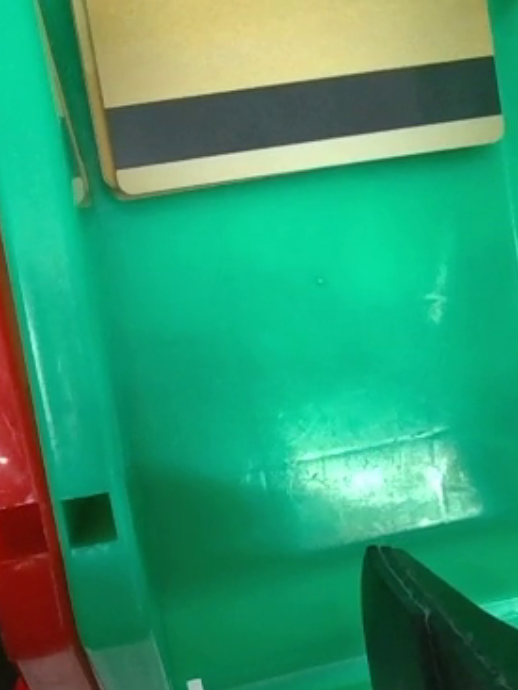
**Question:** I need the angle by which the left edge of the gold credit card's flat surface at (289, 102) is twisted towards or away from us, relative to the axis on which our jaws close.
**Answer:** Towards by 6°.

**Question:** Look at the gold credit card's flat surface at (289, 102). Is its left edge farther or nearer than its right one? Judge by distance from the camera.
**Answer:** Nearer.

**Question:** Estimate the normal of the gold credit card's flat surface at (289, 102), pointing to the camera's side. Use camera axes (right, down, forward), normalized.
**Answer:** [0.13, -0.02, -0.99]

